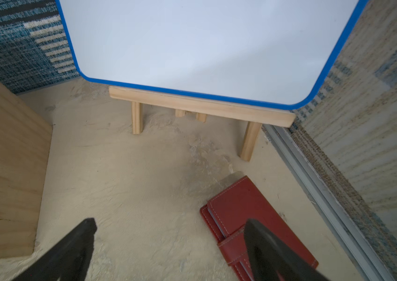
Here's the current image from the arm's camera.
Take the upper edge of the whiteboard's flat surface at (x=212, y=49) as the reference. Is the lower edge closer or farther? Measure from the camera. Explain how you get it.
Normal (right, down, forward): x=-0.15, y=0.58, z=-0.80
Result: Farther
